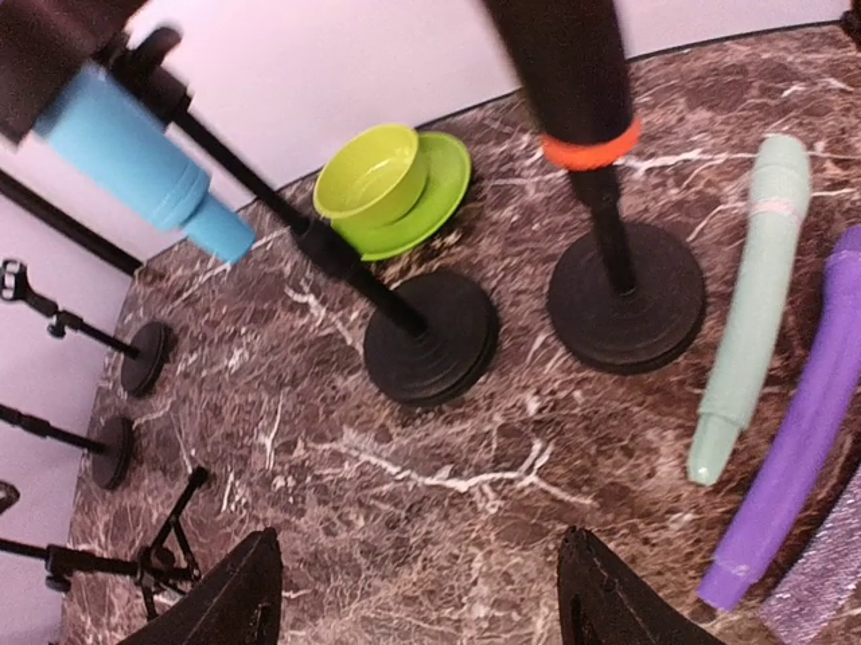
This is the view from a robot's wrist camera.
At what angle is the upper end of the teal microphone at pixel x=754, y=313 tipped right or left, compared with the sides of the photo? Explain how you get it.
Ends: upper x=781, y=134; lower x=698, y=483
Result: 14° right
